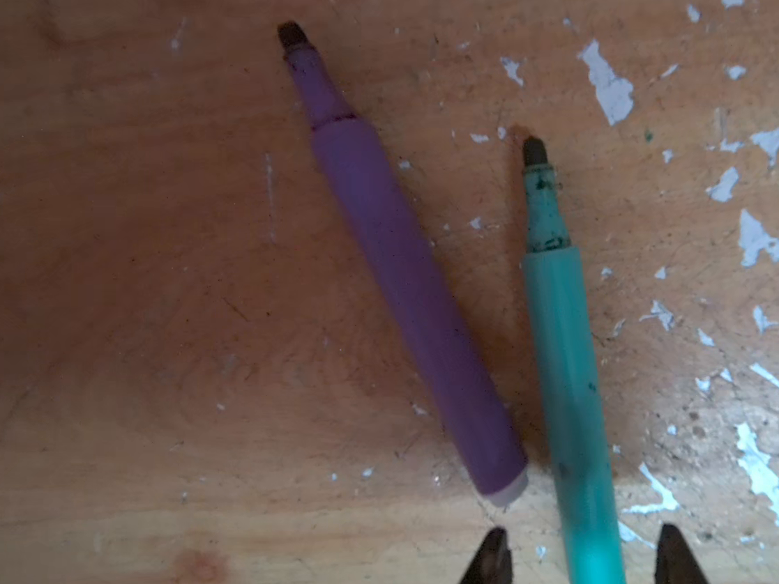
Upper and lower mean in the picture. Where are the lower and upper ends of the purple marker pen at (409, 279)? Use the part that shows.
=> (514, 499) and (287, 22)
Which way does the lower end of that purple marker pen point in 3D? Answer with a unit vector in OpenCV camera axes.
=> x=0.44, y=0.90, z=-0.02
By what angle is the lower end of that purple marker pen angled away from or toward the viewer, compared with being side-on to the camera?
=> Toward by 2 degrees
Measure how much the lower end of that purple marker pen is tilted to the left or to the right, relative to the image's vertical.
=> Right by 25 degrees
